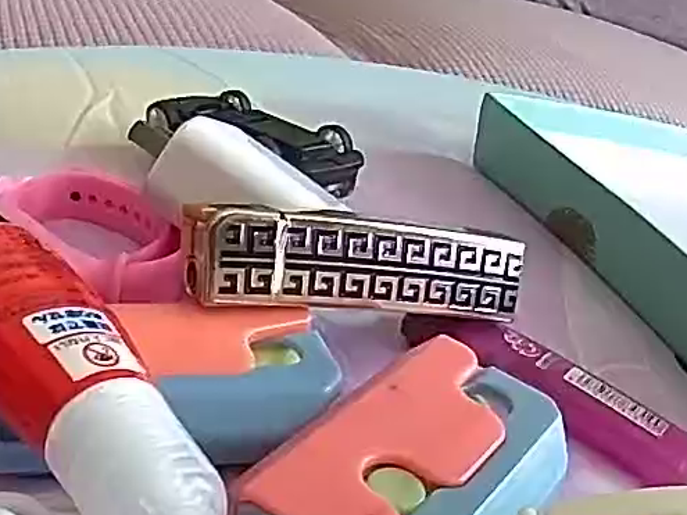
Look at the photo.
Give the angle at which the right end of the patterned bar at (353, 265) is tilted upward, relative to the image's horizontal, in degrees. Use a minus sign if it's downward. -5
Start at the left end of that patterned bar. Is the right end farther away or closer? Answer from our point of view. Farther away.
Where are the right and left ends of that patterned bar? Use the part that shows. (523, 285) and (182, 256)
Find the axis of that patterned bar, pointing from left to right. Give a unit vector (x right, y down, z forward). (0.87, 0.05, 0.50)
